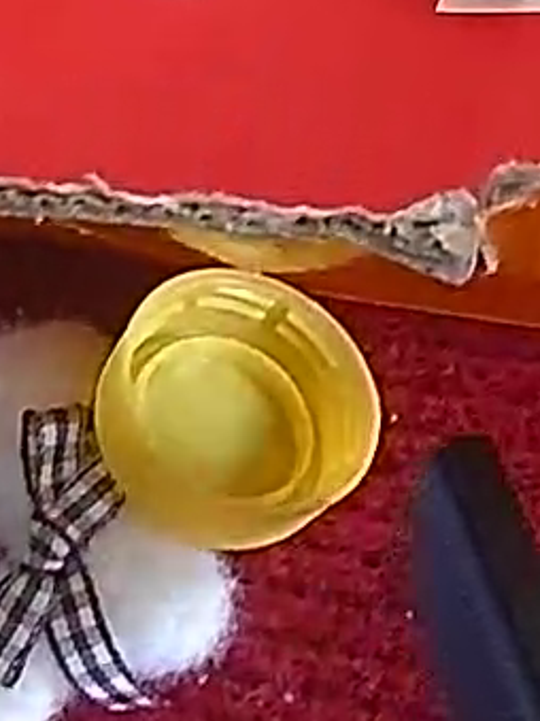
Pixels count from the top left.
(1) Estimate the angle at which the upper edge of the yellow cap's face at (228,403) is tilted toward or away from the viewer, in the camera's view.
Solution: away by 18°
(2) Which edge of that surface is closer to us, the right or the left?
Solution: left
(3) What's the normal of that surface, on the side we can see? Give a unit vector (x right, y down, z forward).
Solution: [0.20, -0.33, -0.92]
